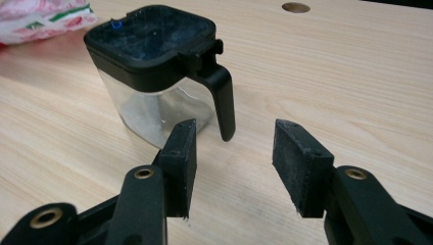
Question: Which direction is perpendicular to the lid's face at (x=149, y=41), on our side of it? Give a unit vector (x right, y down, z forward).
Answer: x=-0.02, y=-0.64, z=-0.77

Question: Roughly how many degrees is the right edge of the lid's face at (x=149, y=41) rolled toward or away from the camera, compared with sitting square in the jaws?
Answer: 2° toward.

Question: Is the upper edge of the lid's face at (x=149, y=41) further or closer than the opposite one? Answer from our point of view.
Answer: Further.

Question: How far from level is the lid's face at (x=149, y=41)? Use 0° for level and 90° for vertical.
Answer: 2°.

